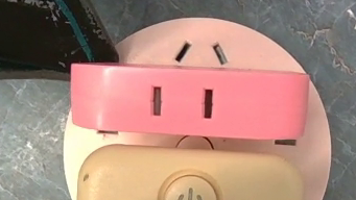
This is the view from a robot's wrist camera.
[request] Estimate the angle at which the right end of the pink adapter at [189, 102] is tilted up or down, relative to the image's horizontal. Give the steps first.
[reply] Ends: right [307, 109]; left [70, 96]
Result: down by 3 degrees
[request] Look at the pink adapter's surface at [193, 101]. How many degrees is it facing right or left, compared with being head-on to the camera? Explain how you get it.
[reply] Normal (right, down, forward): x=-0.08, y=-0.06, z=-1.00
Result: left by 3 degrees
